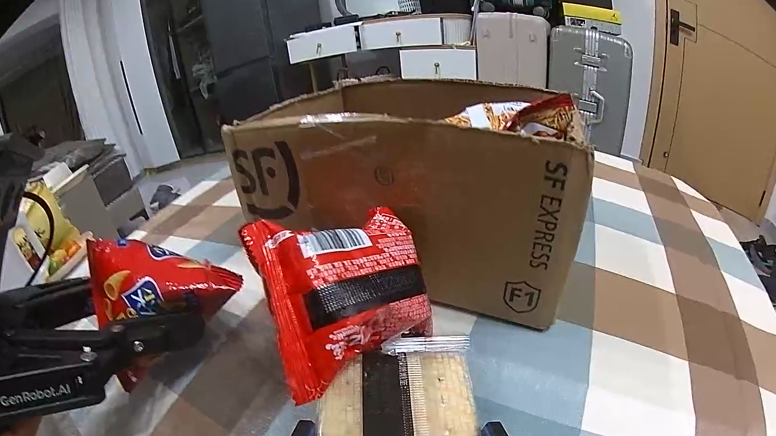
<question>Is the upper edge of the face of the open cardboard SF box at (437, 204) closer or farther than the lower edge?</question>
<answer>closer</answer>
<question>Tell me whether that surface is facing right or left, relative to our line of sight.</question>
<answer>left</answer>
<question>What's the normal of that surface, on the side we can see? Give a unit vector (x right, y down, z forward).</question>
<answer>x=-0.45, y=0.48, z=-0.75</answer>
